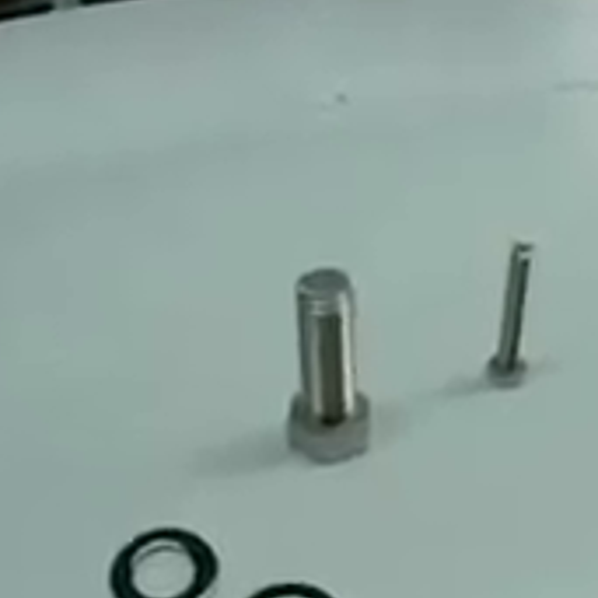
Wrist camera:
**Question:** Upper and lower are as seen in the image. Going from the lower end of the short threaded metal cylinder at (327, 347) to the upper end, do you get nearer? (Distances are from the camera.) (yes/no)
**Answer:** yes

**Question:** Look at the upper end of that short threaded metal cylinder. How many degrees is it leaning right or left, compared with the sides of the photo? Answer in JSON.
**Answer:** {"direction": "left", "degrees": 2}

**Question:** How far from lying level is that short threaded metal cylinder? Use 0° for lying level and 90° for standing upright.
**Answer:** 86°

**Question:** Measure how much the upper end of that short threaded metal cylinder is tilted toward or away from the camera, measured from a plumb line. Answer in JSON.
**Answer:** {"direction": "away", "degrees": 4}

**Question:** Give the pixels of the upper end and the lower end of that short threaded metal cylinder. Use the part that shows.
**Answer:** (325, 270) and (330, 424)

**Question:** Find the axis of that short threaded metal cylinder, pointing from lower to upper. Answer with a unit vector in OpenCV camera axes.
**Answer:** (-0.04, -0.86, -0.50)

